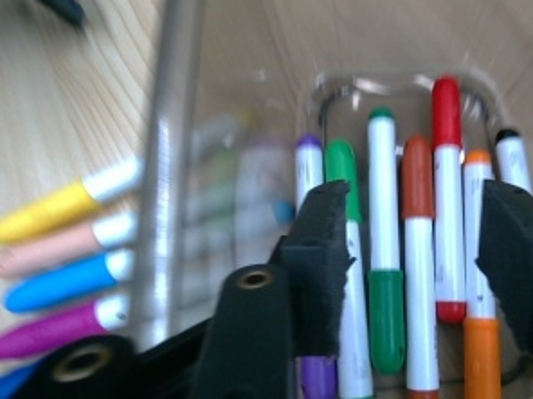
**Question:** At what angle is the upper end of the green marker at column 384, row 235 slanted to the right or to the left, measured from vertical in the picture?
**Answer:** Left by 2 degrees

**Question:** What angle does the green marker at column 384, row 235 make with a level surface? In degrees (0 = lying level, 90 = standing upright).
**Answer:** 2 degrees

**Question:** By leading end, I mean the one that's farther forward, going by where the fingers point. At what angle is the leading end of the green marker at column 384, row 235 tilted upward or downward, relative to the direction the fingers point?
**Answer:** Up by 56 degrees

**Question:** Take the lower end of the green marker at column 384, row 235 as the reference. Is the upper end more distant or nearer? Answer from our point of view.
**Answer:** More distant

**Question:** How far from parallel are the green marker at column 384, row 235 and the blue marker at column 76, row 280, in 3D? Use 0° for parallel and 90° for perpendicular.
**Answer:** 71 degrees

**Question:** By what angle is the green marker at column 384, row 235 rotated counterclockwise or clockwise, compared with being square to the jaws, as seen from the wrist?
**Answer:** CCW by 2 degrees

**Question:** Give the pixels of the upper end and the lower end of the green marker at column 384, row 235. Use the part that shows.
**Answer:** column 380, row 108 and column 388, row 373

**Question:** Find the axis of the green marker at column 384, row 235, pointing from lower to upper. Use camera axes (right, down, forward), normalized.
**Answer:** [0.05, -0.97, 0.24]

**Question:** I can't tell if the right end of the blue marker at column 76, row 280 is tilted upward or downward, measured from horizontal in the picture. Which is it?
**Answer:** Up

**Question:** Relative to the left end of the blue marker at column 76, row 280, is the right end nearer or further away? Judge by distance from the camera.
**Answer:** Nearer

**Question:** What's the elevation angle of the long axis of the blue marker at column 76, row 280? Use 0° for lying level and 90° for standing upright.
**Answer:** 1 degree

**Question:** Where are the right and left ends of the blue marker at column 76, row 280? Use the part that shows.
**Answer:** column 135, row 261 and column 5, row 303

